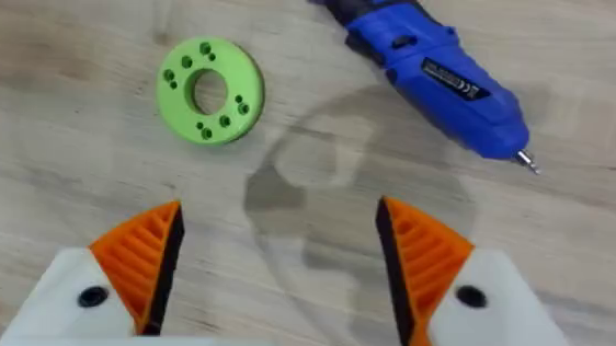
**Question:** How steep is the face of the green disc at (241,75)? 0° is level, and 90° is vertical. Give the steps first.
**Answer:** Normal (right, down, forward): (-0.07, 0.12, -0.99)
Up: (-0.07, 0.12, -0.99)
Result: 0 degrees

